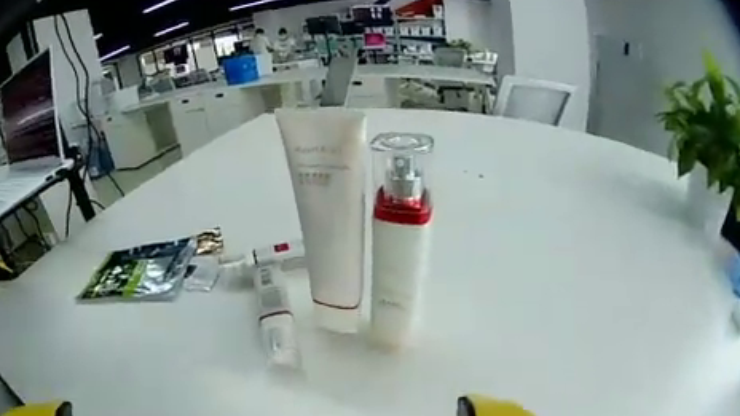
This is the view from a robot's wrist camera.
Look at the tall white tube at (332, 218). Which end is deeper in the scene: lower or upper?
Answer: Lower.
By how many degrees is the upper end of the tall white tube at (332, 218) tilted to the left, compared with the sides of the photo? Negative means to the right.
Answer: 6
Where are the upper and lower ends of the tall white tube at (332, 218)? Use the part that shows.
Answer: (318, 104) and (340, 333)
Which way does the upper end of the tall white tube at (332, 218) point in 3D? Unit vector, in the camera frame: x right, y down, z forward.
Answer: x=-0.04, y=-0.91, z=-0.41
